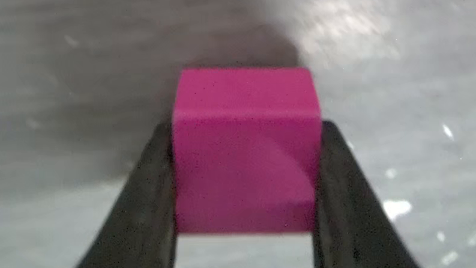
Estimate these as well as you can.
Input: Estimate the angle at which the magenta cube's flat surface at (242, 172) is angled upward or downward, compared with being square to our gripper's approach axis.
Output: up by 16 deg
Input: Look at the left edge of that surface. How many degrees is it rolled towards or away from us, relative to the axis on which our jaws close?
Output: 0 deg
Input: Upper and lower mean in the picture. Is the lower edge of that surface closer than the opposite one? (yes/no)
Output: no
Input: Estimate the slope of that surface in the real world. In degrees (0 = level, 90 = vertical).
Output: 8 deg
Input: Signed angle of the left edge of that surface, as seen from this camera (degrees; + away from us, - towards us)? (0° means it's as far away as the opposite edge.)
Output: -1
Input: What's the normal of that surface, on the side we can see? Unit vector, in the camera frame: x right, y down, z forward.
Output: x=0.00, y=0.61, z=-0.80
